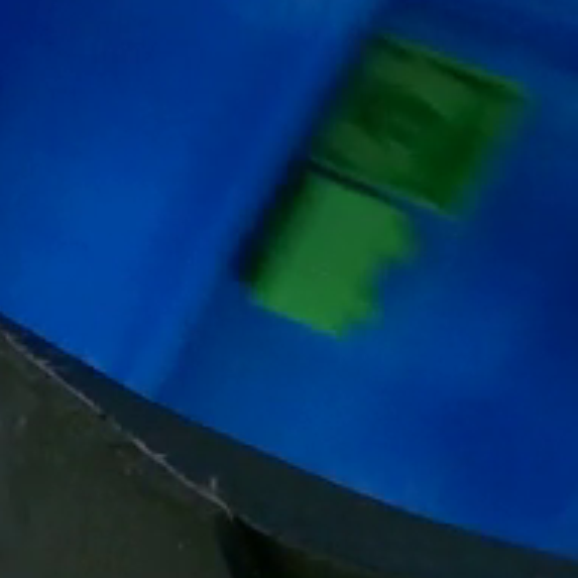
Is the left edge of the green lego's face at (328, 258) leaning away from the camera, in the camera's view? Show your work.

Normal (right, down, forward): x=0.21, y=0.19, z=-0.96
Result: no

